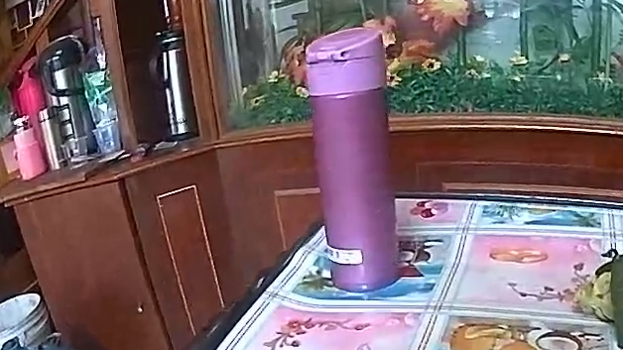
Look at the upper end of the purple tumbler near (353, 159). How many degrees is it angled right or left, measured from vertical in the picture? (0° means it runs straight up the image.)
Left by 6 deg
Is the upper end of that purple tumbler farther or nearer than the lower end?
Nearer
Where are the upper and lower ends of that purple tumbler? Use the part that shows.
(342, 29) and (368, 290)
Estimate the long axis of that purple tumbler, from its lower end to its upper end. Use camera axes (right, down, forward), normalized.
(-0.14, -0.96, -0.24)
